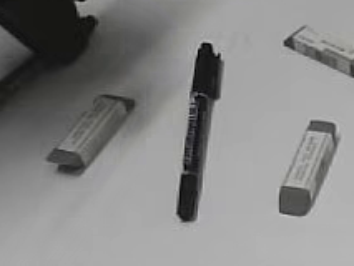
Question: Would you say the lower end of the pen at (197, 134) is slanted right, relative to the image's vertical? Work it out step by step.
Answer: Ends: lower (184, 221); upper (211, 44)
Result: no

